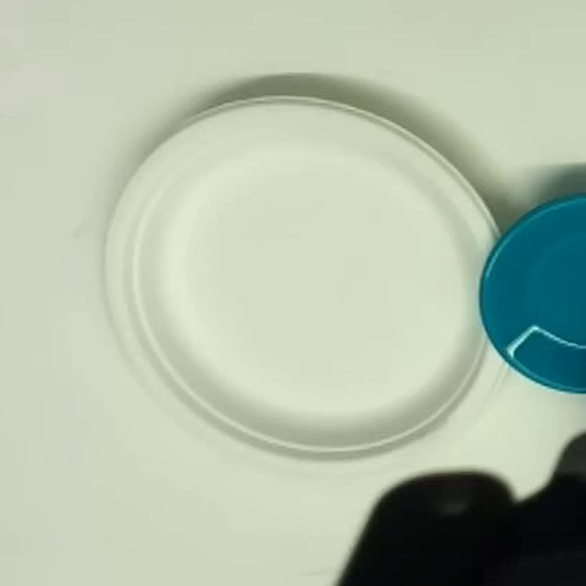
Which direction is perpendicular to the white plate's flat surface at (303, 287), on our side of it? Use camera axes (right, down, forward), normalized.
[-0.39, 0.36, -0.85]

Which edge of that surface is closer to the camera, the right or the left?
right

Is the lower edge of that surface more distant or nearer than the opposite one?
more distant

